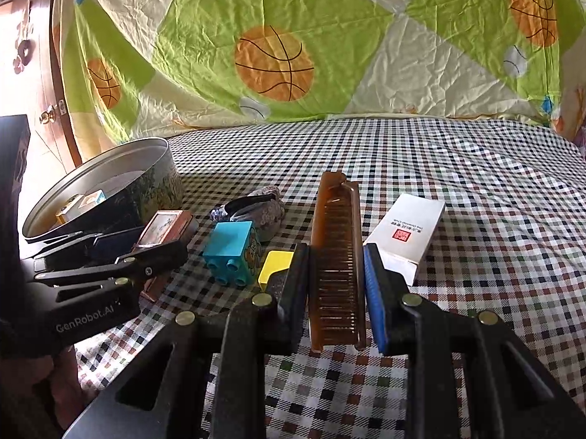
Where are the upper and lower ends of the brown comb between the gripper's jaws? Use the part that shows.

(x=338, y=171) and (x=336, y=352)

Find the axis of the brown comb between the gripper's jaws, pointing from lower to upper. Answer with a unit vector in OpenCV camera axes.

[0.11, -0.83, 0.55]

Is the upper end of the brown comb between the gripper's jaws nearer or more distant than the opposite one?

More distant.

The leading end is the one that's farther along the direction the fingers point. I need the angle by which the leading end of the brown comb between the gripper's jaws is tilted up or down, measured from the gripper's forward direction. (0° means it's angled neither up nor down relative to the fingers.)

34° up.

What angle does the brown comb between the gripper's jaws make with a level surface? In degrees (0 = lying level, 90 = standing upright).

18°.

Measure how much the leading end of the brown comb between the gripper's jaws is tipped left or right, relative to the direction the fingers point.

1° right.

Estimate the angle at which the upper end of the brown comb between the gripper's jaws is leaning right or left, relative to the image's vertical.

1° right.

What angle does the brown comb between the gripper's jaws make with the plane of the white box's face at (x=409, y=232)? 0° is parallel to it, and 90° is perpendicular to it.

18°.

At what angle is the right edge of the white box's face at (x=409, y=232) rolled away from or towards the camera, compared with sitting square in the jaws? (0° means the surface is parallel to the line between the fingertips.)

5° towards.

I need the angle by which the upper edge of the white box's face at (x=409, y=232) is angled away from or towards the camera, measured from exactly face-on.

49° away.

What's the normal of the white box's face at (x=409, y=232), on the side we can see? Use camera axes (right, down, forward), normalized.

[-0.17, -0.78, -0.60]

